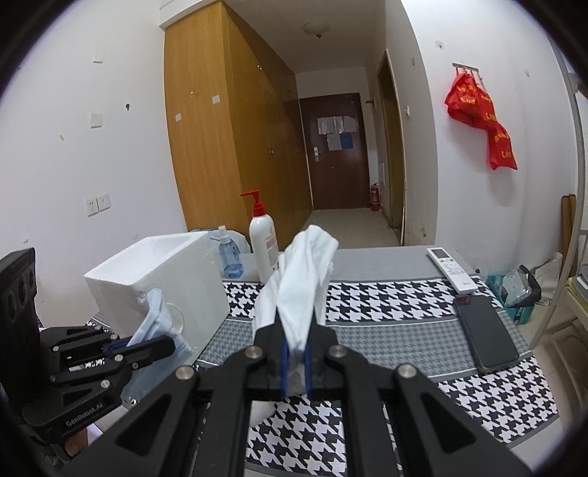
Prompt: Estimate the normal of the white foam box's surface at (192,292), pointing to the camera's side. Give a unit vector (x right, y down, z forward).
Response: [0.96, -0.04, -0.27]

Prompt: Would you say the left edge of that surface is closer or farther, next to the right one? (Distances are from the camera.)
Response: closer

